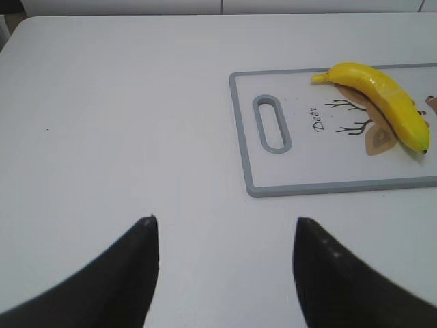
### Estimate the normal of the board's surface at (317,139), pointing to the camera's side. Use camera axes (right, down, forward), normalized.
[0.01, -0.62, -0.79]

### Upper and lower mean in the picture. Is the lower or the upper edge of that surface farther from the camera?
The upper edge.

